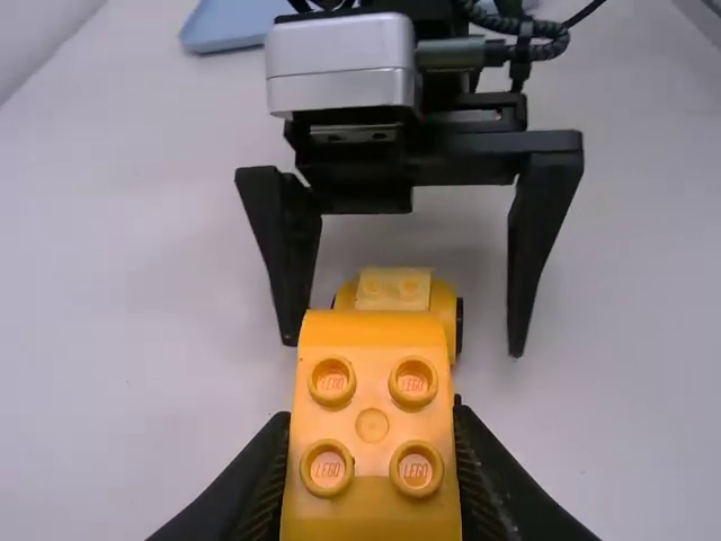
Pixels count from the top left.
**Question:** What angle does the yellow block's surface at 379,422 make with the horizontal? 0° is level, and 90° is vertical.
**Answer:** 9°.

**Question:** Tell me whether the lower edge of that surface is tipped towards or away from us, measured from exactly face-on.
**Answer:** Towards us.

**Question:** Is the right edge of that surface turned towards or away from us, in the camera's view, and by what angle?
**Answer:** 2° towards us.

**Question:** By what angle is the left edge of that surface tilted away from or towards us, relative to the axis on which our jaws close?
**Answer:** 2° away from us.

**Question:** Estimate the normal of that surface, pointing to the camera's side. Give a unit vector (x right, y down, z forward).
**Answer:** [-0.06, -0.52, -0.85]

